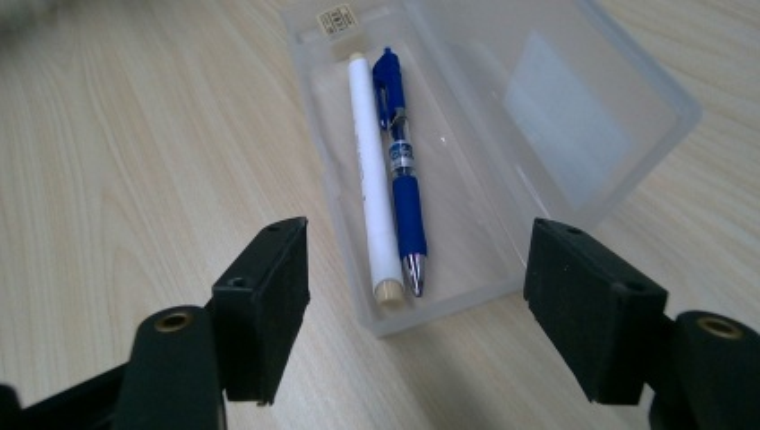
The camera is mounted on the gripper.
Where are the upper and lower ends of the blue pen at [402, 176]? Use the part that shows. [384, 49] and [419, 296]
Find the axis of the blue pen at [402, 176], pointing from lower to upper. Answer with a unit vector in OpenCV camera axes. x=-0.09, y=-0.86, z=0.50
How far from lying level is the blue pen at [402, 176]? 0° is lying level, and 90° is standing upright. 1°
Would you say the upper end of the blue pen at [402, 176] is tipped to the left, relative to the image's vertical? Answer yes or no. Yes
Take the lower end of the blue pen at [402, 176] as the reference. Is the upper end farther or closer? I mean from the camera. Farther
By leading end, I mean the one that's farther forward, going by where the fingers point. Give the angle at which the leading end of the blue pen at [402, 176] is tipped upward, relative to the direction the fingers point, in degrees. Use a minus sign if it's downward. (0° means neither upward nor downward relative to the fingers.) 42
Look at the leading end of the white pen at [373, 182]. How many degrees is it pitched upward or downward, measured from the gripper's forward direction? Up by 42°
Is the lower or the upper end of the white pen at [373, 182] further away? Upper
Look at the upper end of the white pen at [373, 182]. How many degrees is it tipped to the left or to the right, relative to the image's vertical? Left by 7°
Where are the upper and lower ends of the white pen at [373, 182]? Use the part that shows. [357, 54] and [389, 303]
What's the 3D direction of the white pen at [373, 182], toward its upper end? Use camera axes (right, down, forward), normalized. x=-0.11, y=-0.86, z=0.50
